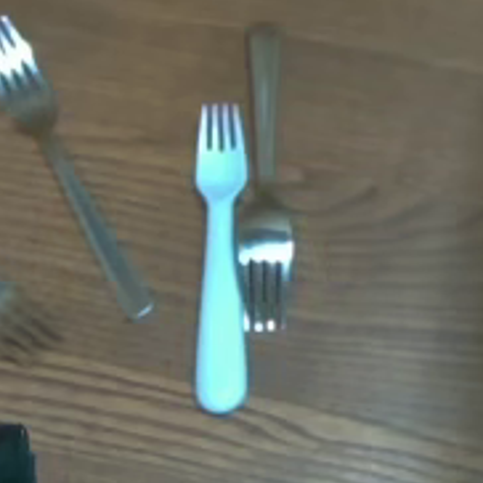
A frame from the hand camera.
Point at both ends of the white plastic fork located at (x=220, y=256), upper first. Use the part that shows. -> (x=220, y=104) and (x=221, y=413)
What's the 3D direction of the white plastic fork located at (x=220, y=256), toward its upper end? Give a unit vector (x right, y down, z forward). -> [-0.02, -0.88, 0.48]
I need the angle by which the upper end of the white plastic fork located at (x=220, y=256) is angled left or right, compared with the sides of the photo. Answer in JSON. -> {"direction": "none", "degrees": 0}
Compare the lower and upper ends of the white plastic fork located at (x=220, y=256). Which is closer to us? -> the lower end
